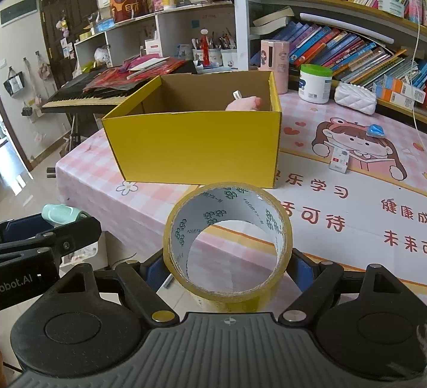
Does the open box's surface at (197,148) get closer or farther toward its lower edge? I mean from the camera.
Farther.
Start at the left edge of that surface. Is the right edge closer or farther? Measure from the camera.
Closer.
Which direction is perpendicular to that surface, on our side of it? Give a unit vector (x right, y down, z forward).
[-0.17, 0.71, -0.68]
